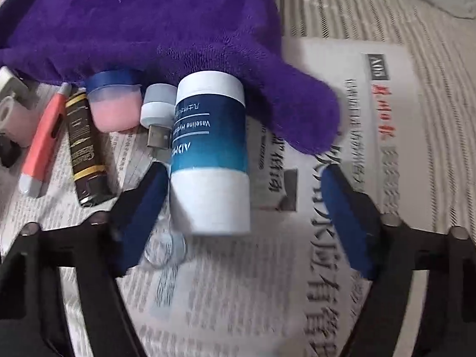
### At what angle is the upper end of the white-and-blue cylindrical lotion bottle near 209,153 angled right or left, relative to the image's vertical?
2° right.

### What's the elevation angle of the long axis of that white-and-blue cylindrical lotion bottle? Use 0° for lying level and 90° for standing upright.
2°.

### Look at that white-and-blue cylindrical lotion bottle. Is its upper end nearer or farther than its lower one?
Farther.

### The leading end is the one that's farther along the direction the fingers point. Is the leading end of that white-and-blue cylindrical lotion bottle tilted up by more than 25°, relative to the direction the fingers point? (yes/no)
Yes.

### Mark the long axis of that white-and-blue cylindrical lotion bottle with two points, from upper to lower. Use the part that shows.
213,70 and 207,235

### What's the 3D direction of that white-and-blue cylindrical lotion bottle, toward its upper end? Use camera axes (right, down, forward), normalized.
x=0.00, y=-0.98, z=0.20

